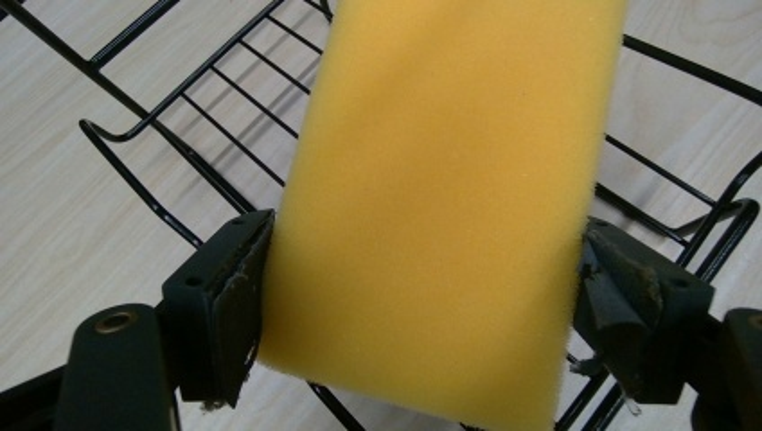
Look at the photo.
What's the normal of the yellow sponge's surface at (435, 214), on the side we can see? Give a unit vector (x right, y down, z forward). [-0.08, -0.10, -0.99]
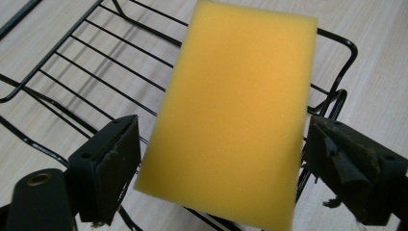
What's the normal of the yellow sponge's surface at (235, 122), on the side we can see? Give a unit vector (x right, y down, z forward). [-0.08, -0.25, -0.97]
